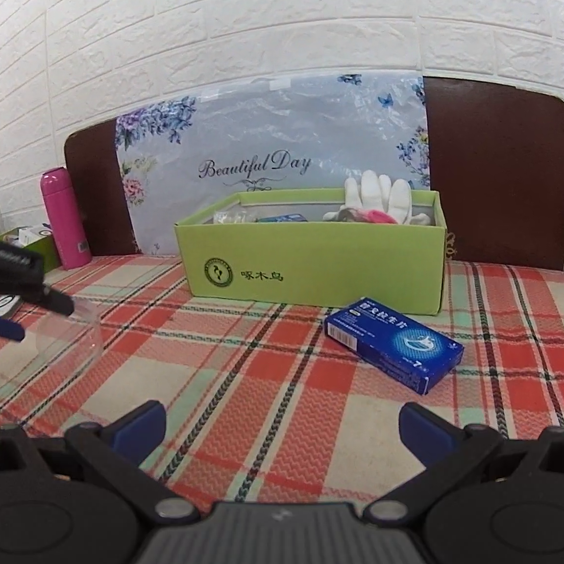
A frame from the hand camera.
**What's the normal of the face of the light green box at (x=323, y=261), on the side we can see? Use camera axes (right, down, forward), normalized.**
[-0.35, 0.46, -0.82]

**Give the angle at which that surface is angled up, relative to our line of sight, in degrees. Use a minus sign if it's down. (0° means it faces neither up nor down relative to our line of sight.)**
-25

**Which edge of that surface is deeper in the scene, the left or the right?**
Left.

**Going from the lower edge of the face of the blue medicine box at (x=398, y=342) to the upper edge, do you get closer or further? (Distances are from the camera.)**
Further.

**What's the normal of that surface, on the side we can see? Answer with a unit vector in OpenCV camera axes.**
[-0.08, -0.89, -0.45]

